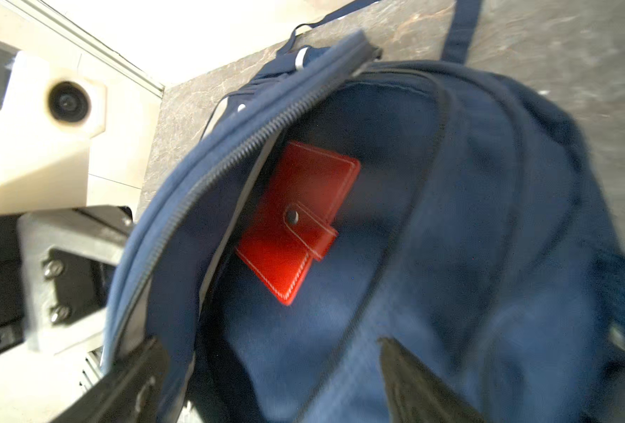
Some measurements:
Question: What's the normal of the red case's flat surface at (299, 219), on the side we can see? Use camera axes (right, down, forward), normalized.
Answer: (-0.55, -0.22, -0.81)

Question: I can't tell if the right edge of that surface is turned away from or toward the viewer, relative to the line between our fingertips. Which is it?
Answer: Toward the viewer.

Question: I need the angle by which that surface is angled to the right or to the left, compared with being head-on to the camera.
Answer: To the left by 37 deg.

